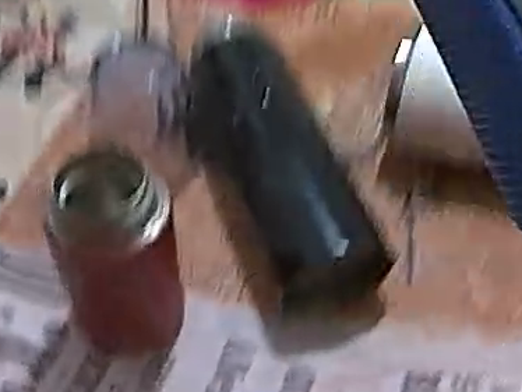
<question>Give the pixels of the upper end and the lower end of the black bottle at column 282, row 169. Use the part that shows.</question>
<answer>column 214, row 31 and column 350, row 305</answer>
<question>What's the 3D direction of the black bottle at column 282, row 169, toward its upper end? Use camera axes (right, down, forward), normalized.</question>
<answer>(-0.33, -0.74, 0.59)</answer>
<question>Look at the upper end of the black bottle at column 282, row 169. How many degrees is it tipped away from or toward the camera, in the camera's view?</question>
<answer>39 degrees away from the camera</answer>
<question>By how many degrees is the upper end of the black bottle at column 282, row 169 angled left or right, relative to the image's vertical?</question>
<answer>26 degrees left</answer>
